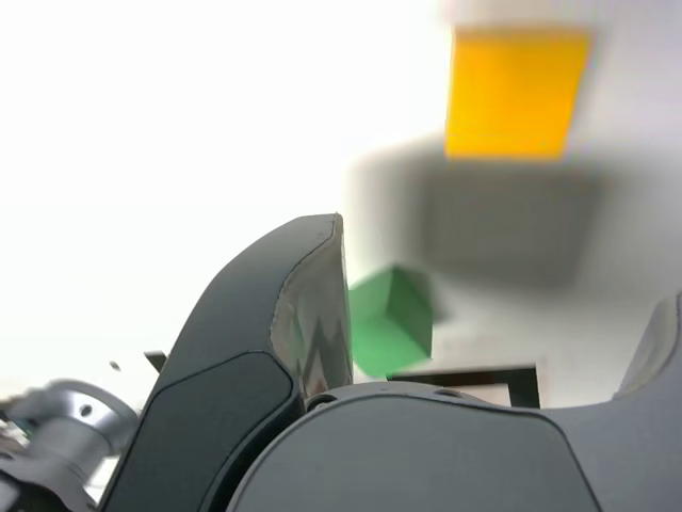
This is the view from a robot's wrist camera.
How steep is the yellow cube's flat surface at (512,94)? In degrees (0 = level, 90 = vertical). 3 degrees
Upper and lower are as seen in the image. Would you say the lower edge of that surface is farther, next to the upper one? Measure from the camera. Yes
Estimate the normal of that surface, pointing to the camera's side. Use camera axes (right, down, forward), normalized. (-0.17, 0.51, -0.84)
